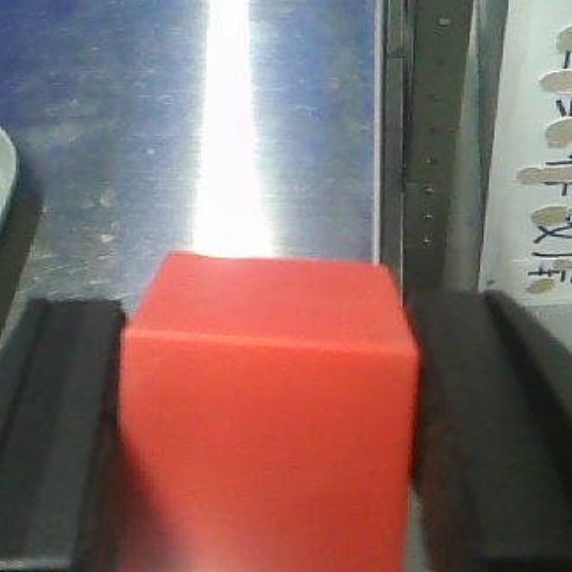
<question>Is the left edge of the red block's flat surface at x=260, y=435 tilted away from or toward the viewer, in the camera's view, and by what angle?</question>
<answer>Toward by 1 degree</answer>
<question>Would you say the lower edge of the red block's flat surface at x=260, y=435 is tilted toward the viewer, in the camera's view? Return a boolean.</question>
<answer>False</answer>
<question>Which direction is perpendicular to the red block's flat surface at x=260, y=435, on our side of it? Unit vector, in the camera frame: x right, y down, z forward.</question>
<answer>(0.04, 0.31, -0.95)</answer>
